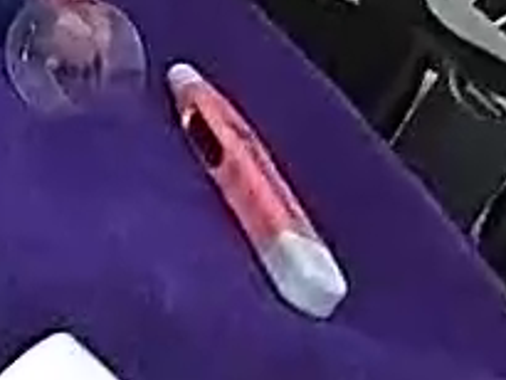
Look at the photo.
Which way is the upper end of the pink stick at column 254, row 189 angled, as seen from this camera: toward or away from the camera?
away from the camera
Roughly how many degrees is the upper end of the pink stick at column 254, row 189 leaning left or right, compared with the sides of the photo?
32° left
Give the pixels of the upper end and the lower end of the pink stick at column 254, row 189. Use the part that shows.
column 173, row 65 and column 328, row 316
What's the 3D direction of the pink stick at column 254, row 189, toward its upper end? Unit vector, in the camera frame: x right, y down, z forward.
(-0.37, -0.58, 0.72)
